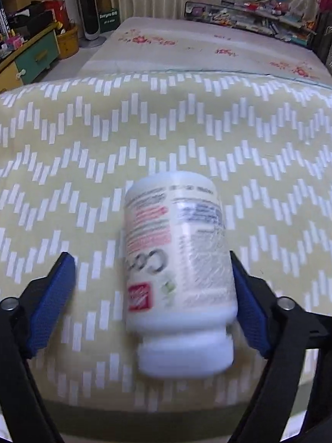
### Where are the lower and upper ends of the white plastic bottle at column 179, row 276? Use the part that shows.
column 190, row 379 and column 164, row 172

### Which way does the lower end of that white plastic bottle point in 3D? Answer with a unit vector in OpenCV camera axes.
[0.13, 0.92, -0.38]

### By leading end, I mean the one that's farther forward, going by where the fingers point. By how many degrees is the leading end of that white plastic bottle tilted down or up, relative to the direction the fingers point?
46° up.

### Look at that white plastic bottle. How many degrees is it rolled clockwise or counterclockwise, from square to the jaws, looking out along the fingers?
7° counterclockwise.

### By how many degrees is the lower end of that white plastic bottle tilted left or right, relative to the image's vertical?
7° right.

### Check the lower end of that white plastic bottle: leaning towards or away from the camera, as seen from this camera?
Towards.

